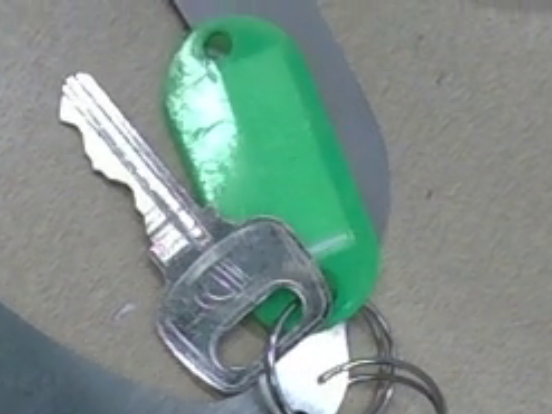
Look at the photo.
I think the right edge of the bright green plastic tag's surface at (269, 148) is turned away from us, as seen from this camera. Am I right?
Yes

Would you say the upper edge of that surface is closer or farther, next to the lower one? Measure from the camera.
Farther

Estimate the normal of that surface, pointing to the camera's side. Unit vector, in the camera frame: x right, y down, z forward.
[0.18, -0.24, -0.95]

